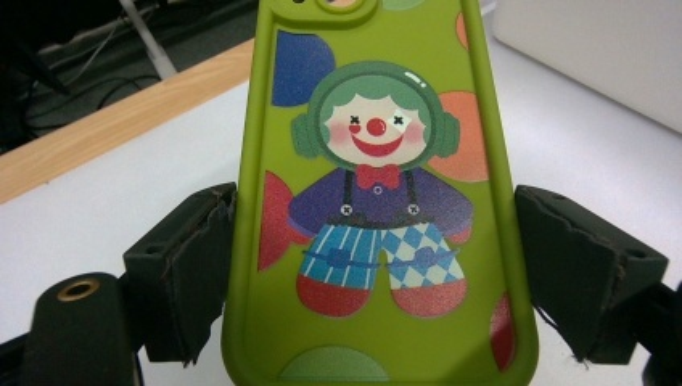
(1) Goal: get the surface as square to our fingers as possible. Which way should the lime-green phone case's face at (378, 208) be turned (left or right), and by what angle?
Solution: turn it left by 2 degrees
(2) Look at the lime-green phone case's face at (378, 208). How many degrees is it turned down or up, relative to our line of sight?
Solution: up by 17 degrees
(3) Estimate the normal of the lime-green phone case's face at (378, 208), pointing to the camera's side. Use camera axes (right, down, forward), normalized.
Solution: (0.02, -0.33, -0.94)
